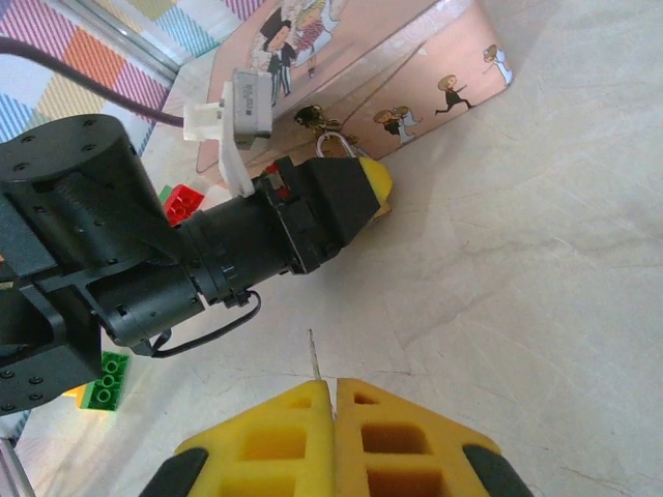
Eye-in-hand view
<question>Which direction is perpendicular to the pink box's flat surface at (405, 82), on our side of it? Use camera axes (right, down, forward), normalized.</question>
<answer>(0.07, 0.87, -0.48)</answer>
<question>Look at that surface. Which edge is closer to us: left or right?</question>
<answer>left</answer>
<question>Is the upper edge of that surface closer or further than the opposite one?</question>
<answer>closer</answer>
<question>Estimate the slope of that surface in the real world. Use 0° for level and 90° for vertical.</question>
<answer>88°</answer>
